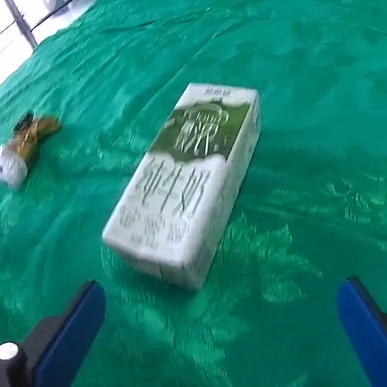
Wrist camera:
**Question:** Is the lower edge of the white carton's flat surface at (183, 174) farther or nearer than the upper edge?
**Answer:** Nearer.

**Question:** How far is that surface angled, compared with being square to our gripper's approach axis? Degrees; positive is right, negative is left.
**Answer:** -12

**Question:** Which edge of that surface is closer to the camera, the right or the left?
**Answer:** Right.

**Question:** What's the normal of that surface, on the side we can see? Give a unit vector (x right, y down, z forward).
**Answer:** [-0.22, -0.50, -0.84]

